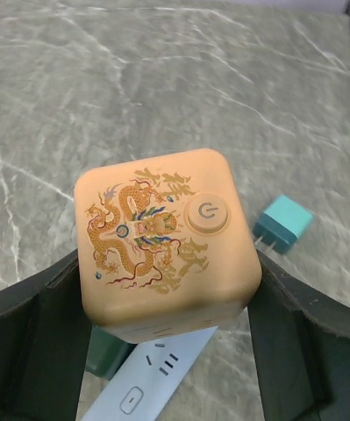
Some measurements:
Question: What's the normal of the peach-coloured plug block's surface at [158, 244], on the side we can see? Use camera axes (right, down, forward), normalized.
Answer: x=-0.06, y=-0.44, z=-0.90

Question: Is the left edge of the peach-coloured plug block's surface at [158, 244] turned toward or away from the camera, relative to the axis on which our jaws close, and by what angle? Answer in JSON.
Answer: {"direction": "away", "degrees": 1}

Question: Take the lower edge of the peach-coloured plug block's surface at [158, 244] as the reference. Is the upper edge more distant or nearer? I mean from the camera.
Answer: More distant

